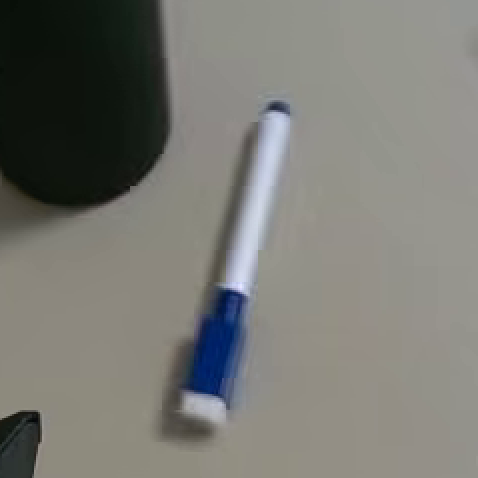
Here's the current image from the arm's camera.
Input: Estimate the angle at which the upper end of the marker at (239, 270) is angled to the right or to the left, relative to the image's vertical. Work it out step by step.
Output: Ends: upper (283, 102); lower (198, 426)
Result: 15° to the right.
